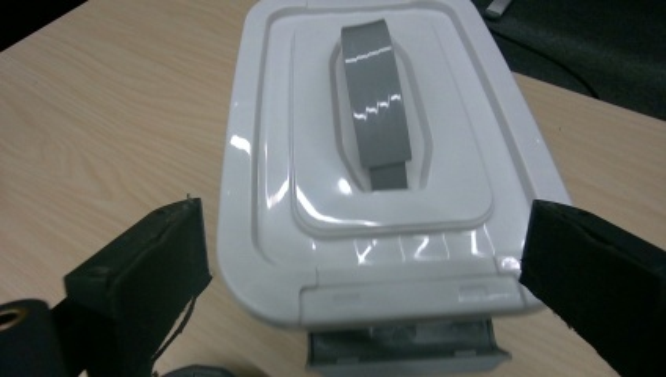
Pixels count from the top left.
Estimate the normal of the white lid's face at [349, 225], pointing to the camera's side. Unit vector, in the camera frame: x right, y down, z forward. (0.00, -0.53, -0.85)
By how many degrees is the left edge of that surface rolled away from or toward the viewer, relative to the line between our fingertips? Away by 1 degree
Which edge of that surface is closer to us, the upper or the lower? Lower
